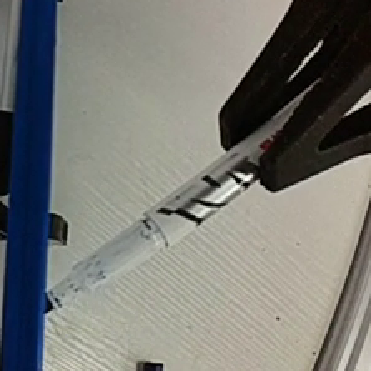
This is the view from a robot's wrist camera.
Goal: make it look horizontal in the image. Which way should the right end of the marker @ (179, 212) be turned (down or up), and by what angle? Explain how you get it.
Ends: right (308, 107); left (45, 308)
Result: turn it down by 37°
